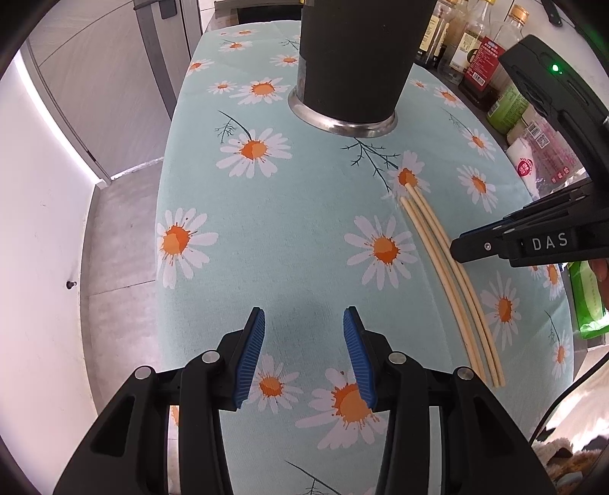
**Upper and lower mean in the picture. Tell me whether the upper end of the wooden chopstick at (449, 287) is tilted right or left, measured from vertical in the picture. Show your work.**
Ends: upper (403, 196); lower (480, 383)
Result: Left

